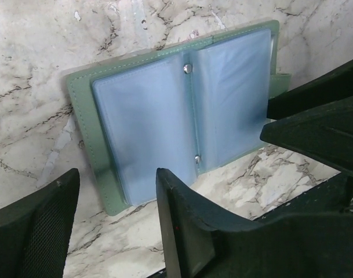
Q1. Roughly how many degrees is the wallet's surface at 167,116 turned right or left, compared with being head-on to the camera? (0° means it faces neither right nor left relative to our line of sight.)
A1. 29 deg right

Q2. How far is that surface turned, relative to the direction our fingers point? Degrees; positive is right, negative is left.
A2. 21

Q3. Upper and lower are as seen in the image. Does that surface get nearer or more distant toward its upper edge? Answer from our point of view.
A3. nearer

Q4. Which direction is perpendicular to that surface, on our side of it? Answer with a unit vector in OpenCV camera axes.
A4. [0.49, 0.32, -0.81]

